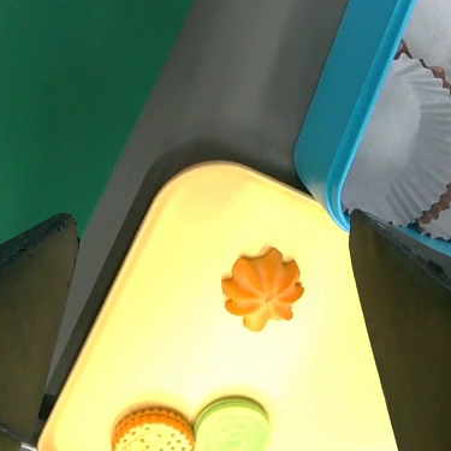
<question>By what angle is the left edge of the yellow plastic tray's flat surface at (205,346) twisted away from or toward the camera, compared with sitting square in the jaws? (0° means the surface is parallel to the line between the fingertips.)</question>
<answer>toward by 5°</answer>
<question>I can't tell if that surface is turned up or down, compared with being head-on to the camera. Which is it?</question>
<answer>down</answer>
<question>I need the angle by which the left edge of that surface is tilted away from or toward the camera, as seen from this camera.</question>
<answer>toward by 5°</answer>
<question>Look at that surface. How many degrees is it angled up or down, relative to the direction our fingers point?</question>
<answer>up by 33°</answer>
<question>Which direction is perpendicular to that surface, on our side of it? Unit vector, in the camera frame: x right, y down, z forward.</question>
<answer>(0.11, 0.41, -0.91)</answer>
